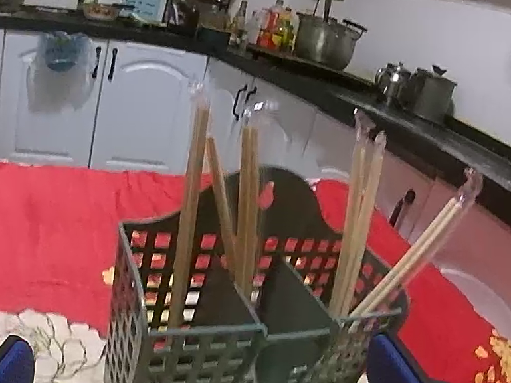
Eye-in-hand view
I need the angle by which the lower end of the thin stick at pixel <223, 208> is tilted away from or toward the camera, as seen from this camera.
16° away

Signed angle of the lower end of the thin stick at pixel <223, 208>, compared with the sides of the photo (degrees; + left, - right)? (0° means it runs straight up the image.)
-10

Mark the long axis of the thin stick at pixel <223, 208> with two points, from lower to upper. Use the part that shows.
<236, 280> and <209, 136>

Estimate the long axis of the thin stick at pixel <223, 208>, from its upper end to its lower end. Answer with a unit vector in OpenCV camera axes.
(0.15, 0.96, 0.24)

